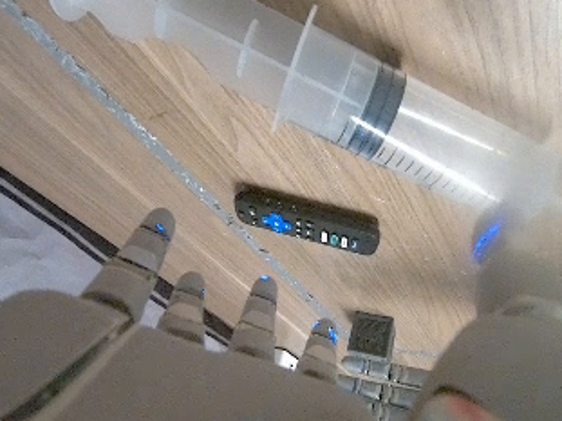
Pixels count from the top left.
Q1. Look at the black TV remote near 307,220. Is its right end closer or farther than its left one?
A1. Closer.

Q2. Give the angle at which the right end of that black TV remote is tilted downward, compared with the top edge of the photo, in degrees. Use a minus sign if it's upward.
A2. 15

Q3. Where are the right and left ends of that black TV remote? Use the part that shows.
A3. 379,240 and 234,200

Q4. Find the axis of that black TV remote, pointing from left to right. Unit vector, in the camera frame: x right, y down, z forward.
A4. [0.95, 0.23, -0.21]

